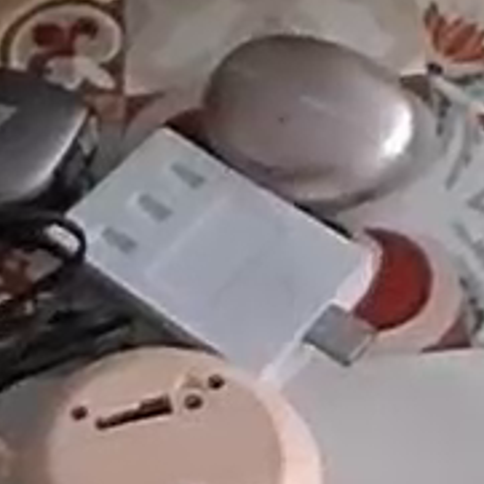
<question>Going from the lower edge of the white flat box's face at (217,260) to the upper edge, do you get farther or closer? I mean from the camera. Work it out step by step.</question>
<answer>Normal (right, down, forward): x=-0.10, y=-0.57, z=-0.82
Result: farther</answer>
